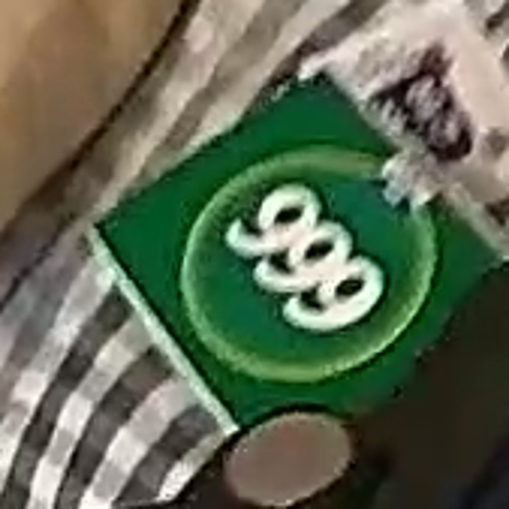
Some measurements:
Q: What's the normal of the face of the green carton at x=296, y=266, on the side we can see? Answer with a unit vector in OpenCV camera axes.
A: [-0.28, -0.59, -0.75]
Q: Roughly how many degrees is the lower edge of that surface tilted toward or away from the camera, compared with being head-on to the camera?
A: 38° toward
